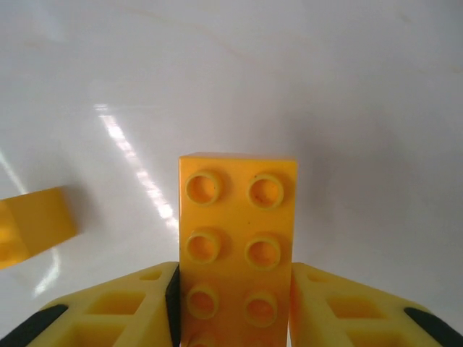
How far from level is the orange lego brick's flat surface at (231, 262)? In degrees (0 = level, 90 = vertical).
9 deg
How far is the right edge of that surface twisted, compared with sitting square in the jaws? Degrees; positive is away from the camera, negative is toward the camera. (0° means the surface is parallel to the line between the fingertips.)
-2
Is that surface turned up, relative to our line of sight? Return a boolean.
False
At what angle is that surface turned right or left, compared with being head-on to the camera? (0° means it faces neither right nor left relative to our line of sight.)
Left by 3 deg
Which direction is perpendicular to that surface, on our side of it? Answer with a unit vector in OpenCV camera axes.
[-0.04, 0.08, -1.00]
